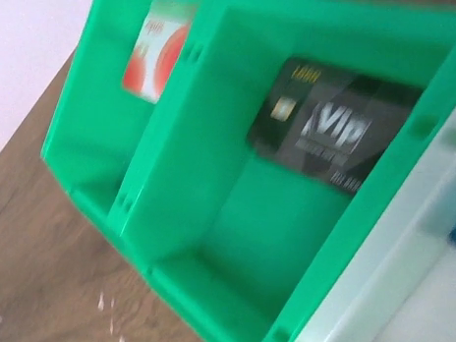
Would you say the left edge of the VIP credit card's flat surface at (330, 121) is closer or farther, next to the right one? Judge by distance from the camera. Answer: Farther.
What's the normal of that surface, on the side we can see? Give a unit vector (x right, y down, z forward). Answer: x=-0.59, y=-0.16, z=-0.79
